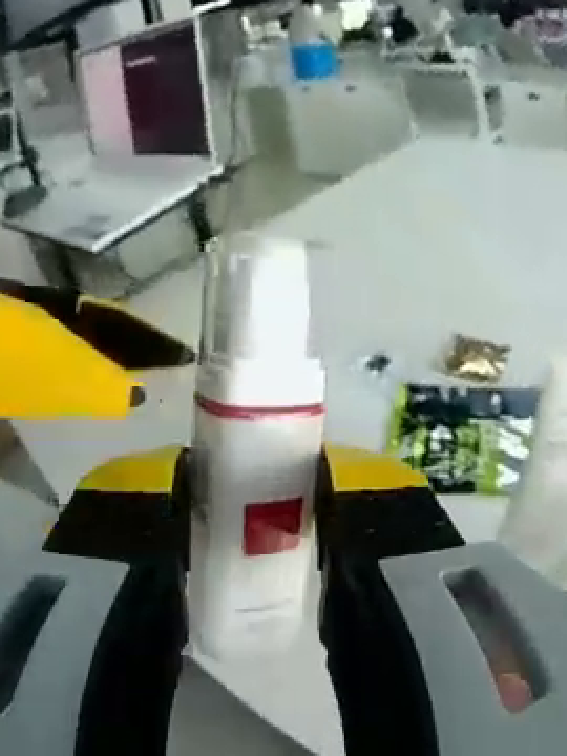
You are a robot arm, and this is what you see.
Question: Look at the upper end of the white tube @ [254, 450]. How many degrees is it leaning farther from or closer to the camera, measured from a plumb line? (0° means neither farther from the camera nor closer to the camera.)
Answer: Farther by 32°

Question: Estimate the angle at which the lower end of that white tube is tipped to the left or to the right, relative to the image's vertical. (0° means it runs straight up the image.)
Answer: 0°

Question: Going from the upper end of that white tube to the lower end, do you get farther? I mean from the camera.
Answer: Yep

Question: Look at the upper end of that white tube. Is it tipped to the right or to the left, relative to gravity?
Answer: Right

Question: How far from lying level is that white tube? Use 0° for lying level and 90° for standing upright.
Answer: 54°

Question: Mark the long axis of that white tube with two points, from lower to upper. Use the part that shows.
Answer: [254, 659] and [254, 236]

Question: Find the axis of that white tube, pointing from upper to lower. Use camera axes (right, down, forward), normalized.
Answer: (0.00, 0.99, 0.14)

